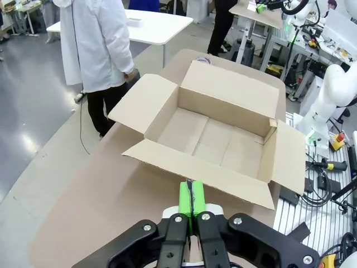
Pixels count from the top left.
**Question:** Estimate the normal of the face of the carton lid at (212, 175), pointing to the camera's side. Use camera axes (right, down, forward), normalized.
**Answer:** x=0.27, y=-0.90, z=-0.35

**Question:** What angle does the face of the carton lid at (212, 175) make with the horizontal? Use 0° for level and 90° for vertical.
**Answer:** 32 degrees

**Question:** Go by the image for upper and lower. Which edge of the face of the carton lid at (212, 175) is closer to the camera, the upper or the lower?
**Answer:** lower

